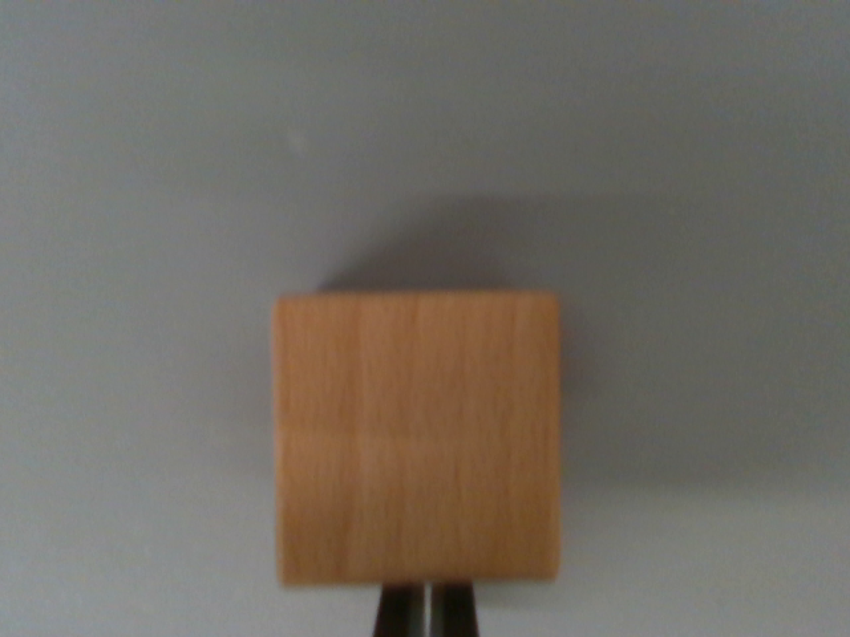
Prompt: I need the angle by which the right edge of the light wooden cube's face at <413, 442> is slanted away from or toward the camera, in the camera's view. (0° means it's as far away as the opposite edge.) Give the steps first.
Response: Normal (right, down, forward): [0.01, 0.05, -1.00]
Result: 0 degrees

